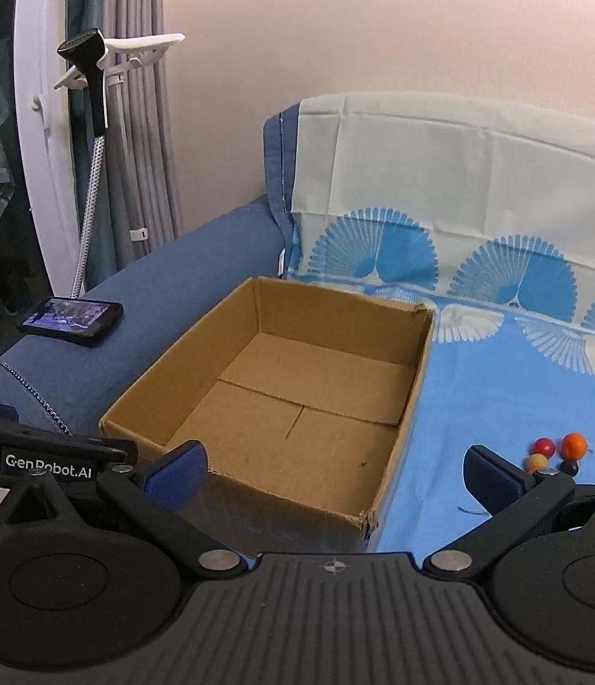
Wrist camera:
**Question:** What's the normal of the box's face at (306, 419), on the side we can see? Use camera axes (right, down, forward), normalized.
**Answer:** (-0.04, -0.81, -0.58)

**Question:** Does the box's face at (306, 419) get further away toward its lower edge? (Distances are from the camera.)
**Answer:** No.

